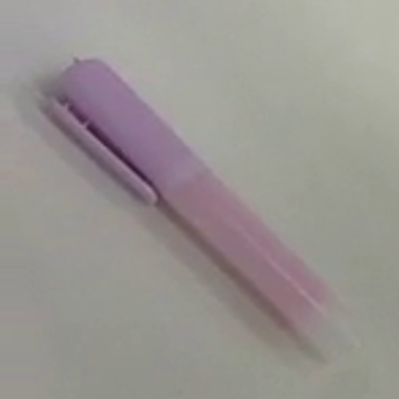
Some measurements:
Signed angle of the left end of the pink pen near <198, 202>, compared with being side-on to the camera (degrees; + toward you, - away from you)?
0

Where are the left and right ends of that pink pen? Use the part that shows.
<59, 72> and <324, 321>

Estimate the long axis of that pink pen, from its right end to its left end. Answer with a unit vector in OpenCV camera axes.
(-0.67, -0.74, 0.00)

